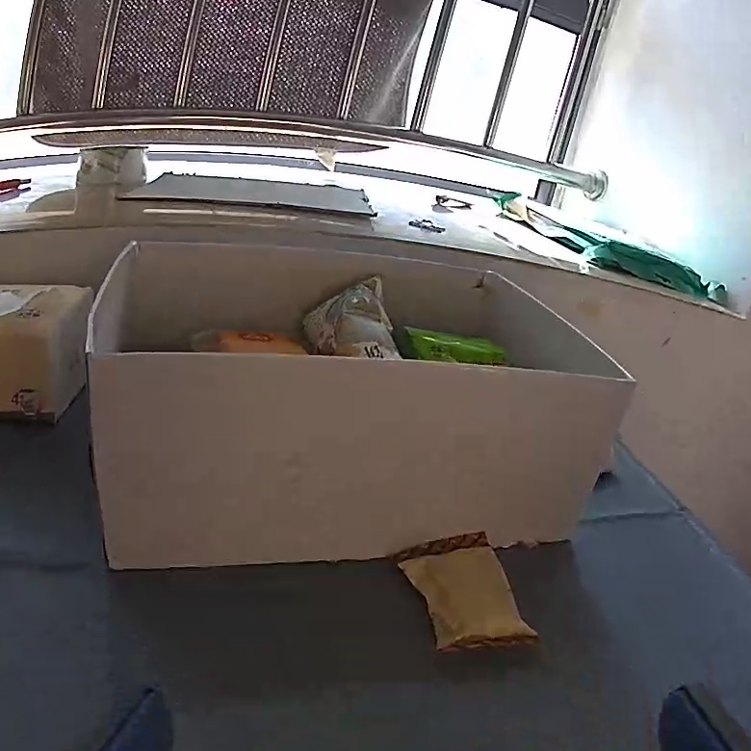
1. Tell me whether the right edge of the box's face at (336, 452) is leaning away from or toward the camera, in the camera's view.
Away.
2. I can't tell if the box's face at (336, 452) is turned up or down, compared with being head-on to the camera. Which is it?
Down.
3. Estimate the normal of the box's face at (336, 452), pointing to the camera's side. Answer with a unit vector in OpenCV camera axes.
x=0.27, y=0.45, z=-0.85
